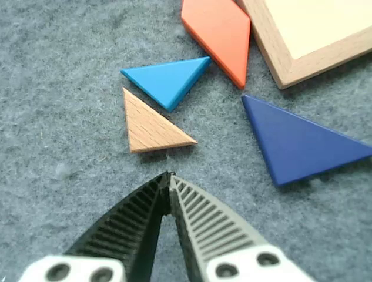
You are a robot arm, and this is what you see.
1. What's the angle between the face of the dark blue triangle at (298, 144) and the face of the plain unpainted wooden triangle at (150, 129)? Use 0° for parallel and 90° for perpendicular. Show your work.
Normal (right, down, forward): [-0.15, -0.10, -0.98]
Other normal: [-0.14, -0.08, -0.99]
Result: 1°.
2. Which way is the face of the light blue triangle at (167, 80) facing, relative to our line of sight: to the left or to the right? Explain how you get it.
Normal (right, down, forward): [-0.16, -0.09, -0.98]
Result: To the left.
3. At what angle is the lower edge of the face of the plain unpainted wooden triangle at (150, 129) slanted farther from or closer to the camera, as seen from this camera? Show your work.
Normal (right, down, forward): [-0.14, -0.08, -0.99]
Result: 7° closer to the camera.
